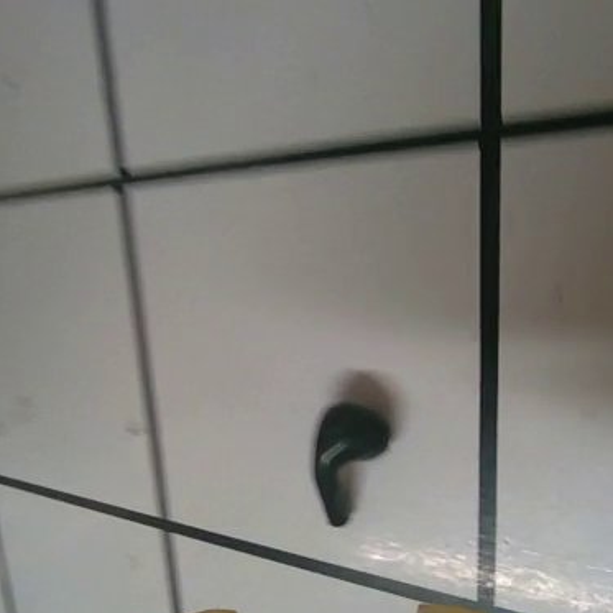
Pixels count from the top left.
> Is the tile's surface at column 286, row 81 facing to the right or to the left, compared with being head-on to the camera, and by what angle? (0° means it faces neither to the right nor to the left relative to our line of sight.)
to the left by 35°
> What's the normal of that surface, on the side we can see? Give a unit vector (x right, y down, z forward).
x=-0.55, y=0.13, z=-0.83
